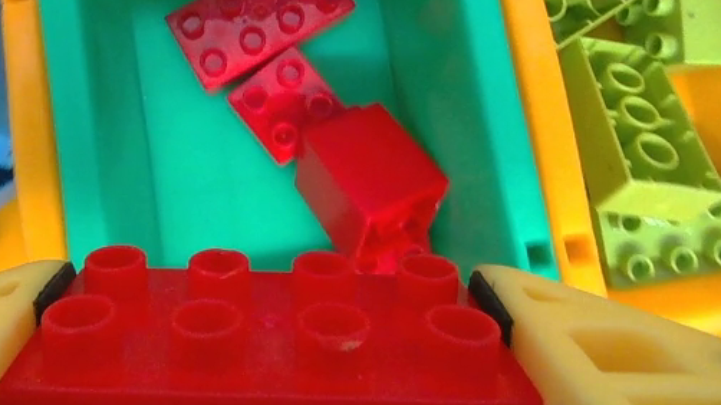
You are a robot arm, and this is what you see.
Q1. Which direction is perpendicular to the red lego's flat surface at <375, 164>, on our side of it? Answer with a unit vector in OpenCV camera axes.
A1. x=0.12, y=-0.51, z=-0.85

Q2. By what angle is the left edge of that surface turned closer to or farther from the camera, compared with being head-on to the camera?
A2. 10 degrees closer to the camera

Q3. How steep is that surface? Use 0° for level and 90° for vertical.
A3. 35 degrees

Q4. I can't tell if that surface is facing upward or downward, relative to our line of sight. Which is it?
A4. upward

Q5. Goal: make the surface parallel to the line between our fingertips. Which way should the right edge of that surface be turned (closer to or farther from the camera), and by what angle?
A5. turn it 1 degree farther from the camera

